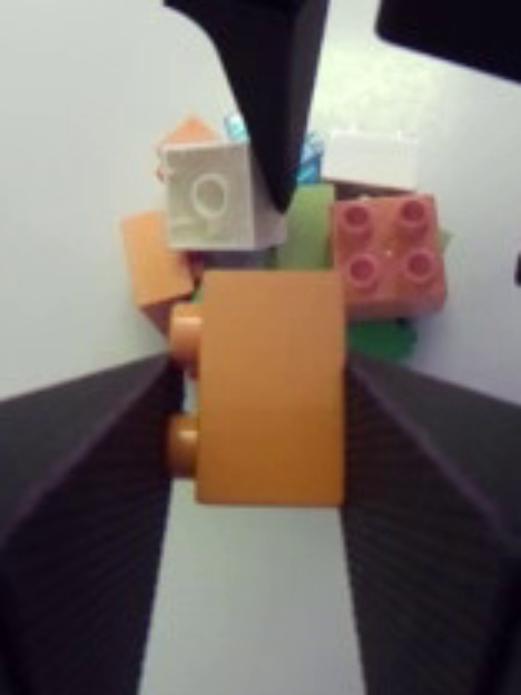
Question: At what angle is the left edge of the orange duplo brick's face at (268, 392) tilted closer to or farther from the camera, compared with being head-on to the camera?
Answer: 0°.

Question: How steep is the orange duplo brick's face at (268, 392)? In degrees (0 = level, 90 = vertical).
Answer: 7°.

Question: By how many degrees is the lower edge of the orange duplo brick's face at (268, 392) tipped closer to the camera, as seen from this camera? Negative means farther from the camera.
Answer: 6

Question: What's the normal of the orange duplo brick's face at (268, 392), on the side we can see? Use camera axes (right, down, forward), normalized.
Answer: x=-0.02, y=-0.17, z=-0.99

